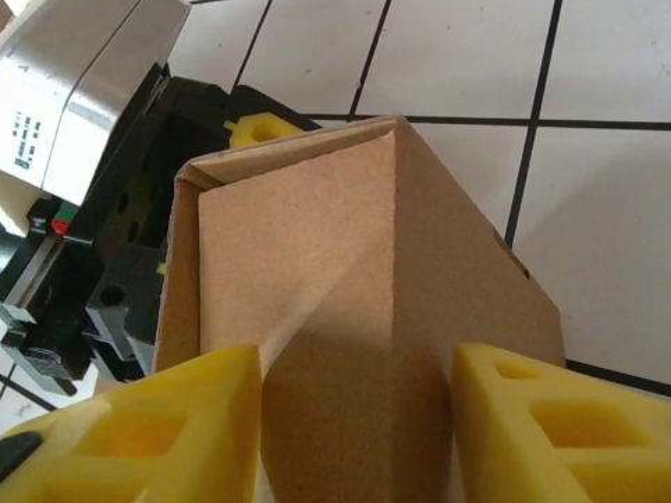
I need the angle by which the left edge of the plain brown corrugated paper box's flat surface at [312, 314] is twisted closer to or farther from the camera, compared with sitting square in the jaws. Farther from the camera by 33°.
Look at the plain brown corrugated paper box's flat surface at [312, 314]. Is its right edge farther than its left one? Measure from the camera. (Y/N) N
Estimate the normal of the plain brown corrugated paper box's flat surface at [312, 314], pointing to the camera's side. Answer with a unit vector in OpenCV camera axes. [-0.57, -0.19, -0.80]
